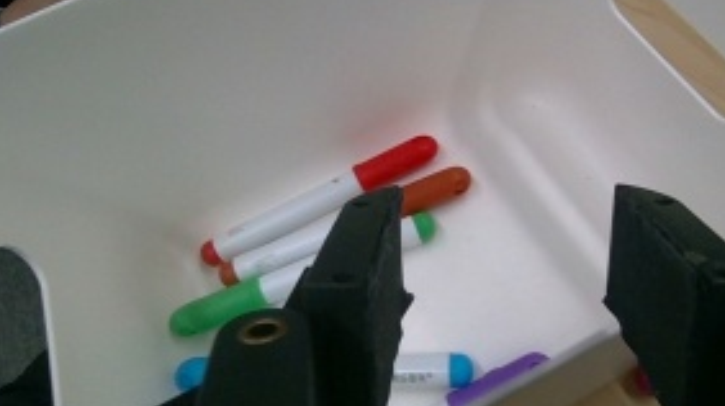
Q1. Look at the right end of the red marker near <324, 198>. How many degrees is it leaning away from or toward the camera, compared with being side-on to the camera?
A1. 6° toward the camera.

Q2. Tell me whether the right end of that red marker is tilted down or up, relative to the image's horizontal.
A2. Up.

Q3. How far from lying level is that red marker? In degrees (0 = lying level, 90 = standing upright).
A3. 2°.

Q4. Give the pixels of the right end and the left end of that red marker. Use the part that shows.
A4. <436, 143> and <203, 258>

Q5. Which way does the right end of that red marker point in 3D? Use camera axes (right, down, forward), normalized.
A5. [0.89, -0.45, -0.04]

